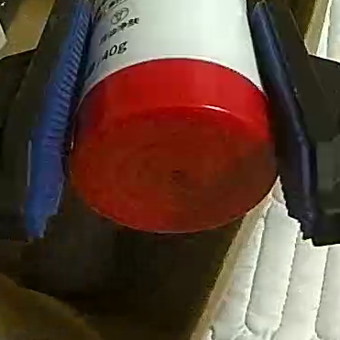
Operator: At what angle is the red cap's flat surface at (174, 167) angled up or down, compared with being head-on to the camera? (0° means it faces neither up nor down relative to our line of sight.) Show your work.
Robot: Normal (right, down, forward): x=0.01, y=0.79, z=-0.62
Result: 52° down
